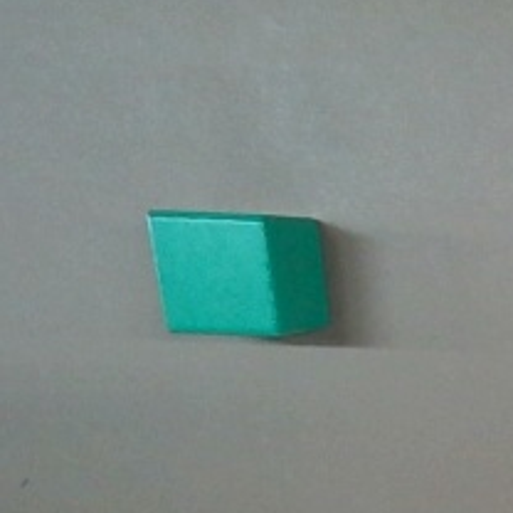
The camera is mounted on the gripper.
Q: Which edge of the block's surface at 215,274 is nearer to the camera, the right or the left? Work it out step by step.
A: Normal (right, down, forward): [-0.45, 0.06, -0.89]
Result: right
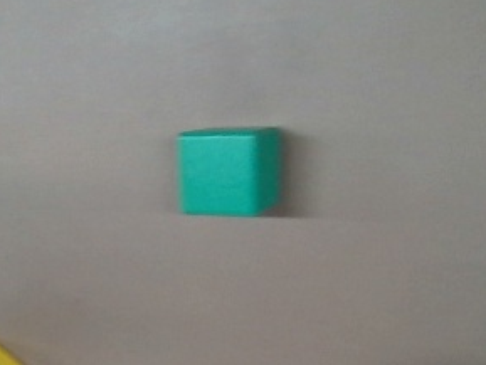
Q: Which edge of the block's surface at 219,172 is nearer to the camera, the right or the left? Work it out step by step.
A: Normal (right, down, forward): [-0.30, 0.15, -0.94]
Result: right
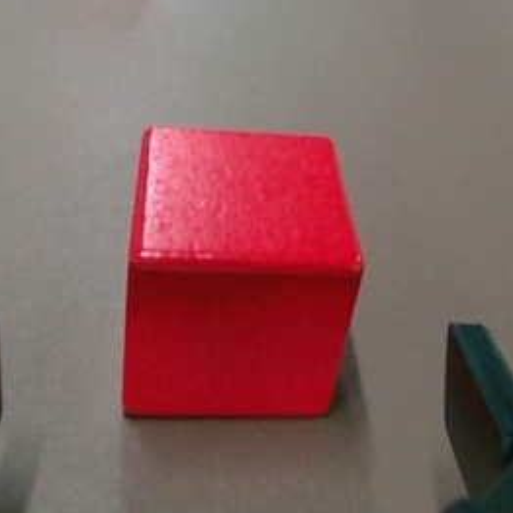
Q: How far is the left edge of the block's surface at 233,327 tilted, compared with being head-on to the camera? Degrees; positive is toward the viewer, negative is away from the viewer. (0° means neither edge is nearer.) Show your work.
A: Normal (right, down, forward): [0.07, 0.64, -0.76]
Result: 4
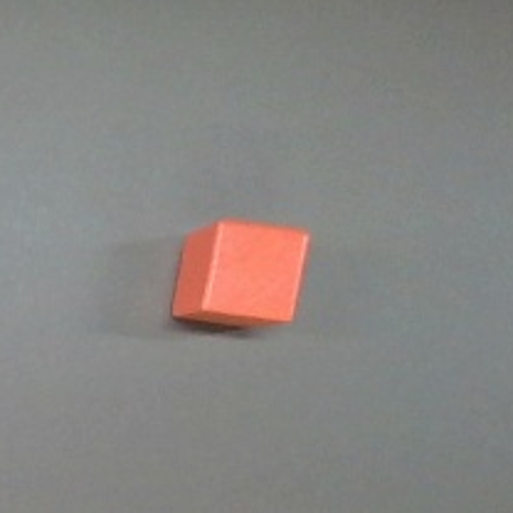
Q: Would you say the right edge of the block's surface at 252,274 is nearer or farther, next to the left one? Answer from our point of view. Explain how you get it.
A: Normal (right, down, forward): [0.39, -0.09, -0.92]
Result: farther
